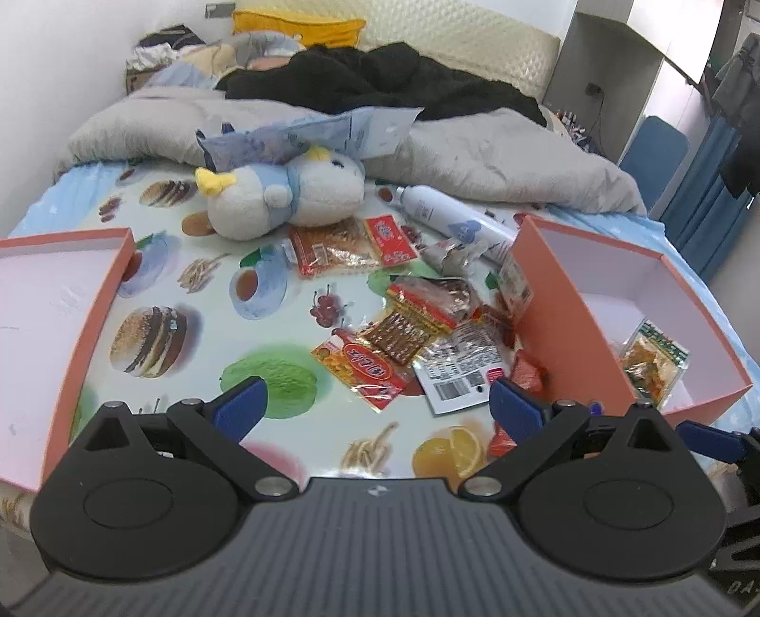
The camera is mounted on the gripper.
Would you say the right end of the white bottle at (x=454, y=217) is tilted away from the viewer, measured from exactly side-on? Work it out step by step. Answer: Ends: right (x=511, y=246); left (x=396, y=191)
Axis, left to right (right, down, forward): (0.83, 0.48, -0.28)
Result: nope
